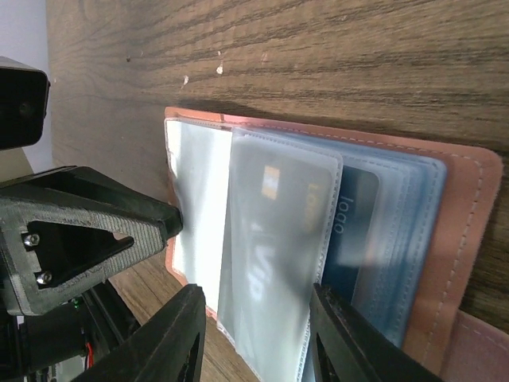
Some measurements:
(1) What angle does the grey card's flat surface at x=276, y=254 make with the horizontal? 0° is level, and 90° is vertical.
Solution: 1 deg
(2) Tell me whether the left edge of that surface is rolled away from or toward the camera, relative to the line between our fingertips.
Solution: away
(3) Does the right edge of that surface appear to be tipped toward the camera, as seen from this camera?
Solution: yes
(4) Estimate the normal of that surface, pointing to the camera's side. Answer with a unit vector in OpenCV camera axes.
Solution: [-0.75, 0.06, -0.66]
